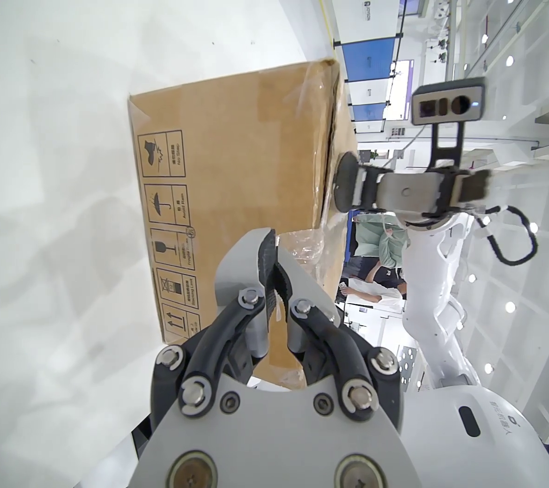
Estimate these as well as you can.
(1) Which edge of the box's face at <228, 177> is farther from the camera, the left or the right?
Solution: The left edge
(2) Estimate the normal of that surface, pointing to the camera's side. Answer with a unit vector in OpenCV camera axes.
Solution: (-0.37, 0.24, -0.90)
